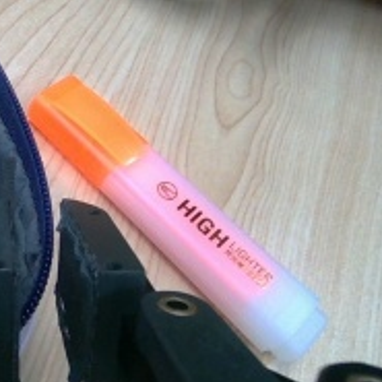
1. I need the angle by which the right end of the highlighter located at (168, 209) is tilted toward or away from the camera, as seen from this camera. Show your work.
Ends: right (308, 350); left (45, 87)
Axis, left to right (right, down, forward): (0.69, 0.72, -0.03)
Result: Toward by 2 deg
